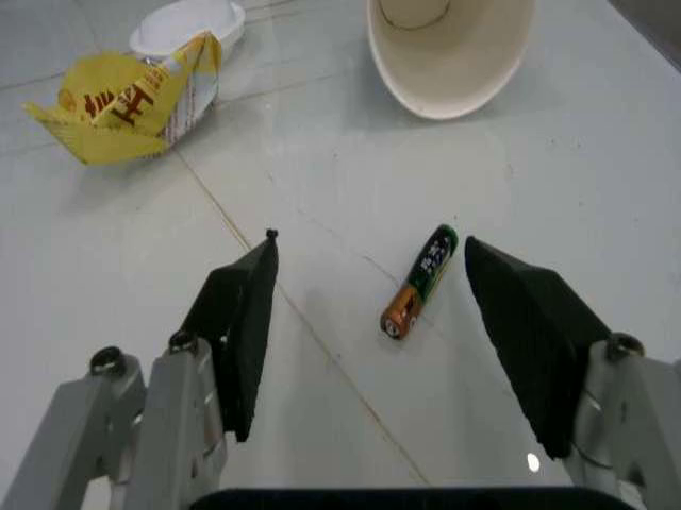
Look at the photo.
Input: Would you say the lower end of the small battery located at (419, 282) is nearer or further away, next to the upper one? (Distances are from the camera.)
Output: nearer
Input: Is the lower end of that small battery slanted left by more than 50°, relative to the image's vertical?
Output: no
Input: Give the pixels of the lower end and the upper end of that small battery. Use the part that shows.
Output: (389, 336) and (450, 227)
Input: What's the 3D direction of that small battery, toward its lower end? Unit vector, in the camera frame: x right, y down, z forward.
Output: (-0.61, 0.64, -0.47)
